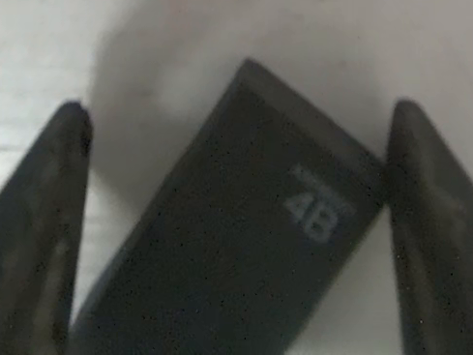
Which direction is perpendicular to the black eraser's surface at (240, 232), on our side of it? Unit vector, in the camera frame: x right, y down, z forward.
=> x=-0.02, y=0.49, z=-0.87
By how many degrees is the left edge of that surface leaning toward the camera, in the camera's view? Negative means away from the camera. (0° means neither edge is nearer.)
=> -1
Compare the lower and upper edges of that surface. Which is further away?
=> The lower edge.
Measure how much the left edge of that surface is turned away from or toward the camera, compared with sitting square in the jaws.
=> 2 degrees away from the camera.
